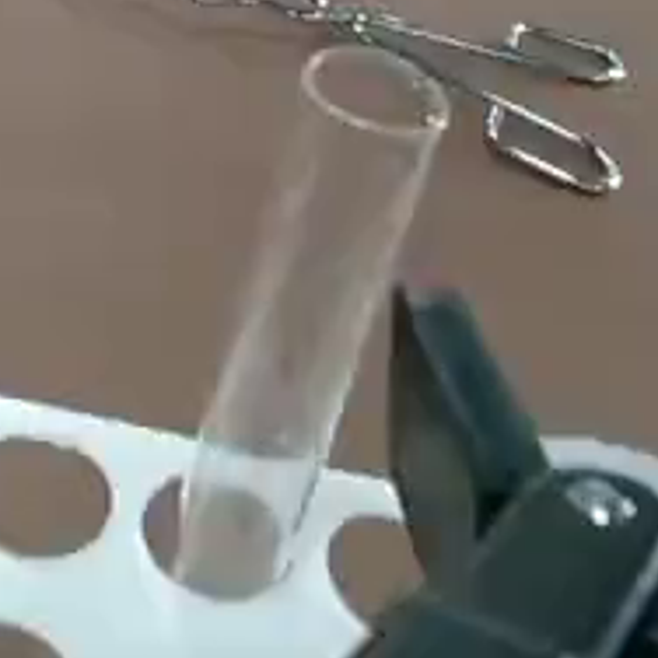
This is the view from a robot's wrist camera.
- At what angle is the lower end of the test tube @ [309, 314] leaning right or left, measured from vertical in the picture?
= Left by 17°
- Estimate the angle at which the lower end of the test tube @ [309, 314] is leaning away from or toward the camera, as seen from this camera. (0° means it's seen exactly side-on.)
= Away by 42°
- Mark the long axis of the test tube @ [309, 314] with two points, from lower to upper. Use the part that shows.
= [219, 600] and [390, 54]
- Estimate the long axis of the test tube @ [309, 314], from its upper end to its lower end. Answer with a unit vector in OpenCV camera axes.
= x=-0.26, y=0.72, z=0.64
